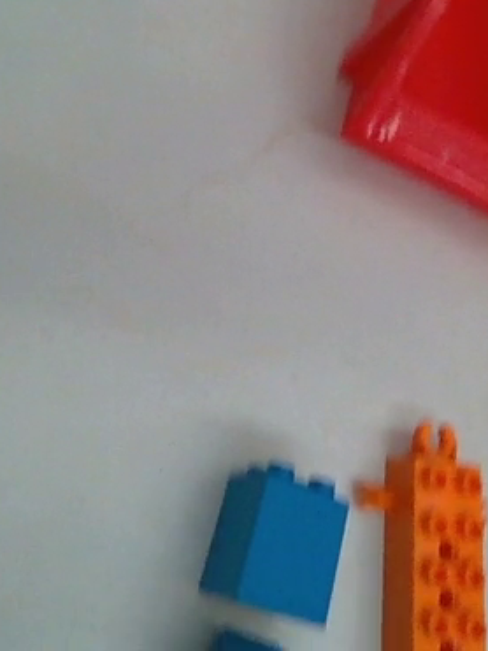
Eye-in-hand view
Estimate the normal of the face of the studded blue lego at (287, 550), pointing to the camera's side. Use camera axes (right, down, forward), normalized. (0.39, -0.23, -0.89)
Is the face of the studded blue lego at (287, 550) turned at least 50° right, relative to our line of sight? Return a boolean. false
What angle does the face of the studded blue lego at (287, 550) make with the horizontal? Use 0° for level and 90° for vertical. 1°
